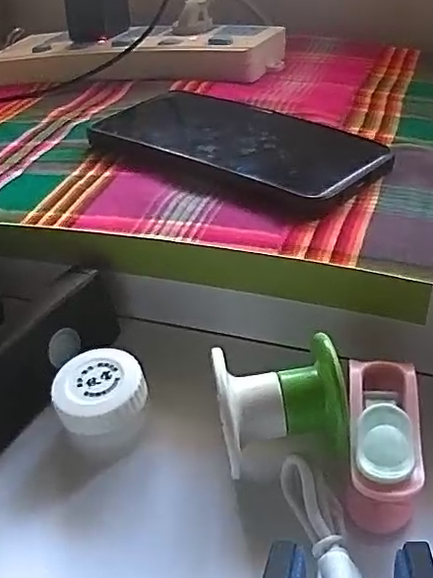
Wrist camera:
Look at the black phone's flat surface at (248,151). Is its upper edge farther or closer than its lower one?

farther

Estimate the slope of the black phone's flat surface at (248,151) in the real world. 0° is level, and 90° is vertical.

1 degree

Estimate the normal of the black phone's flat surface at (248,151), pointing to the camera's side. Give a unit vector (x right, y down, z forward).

x=-0.08, y=-0.78, z=-0.62

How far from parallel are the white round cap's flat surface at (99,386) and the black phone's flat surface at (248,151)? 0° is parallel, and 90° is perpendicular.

1 degree

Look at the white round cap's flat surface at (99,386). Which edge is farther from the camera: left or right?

left

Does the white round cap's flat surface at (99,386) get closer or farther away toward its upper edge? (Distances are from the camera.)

farther away

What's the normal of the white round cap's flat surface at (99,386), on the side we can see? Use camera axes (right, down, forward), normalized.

x=-0.10, y=-0.78, z=-0.62

